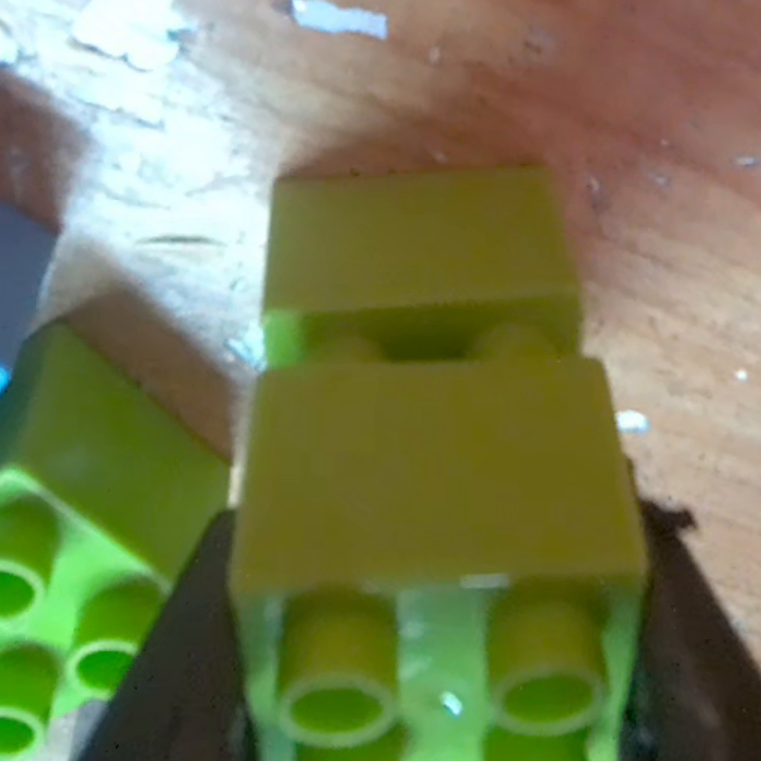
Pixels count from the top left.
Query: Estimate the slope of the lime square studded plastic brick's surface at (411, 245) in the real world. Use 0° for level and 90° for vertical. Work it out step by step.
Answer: Normal (right, down, forward): [-0.07, -0.61, -0.79]
Up: [0.03, 0.72, -0.69]
Result: 84°.
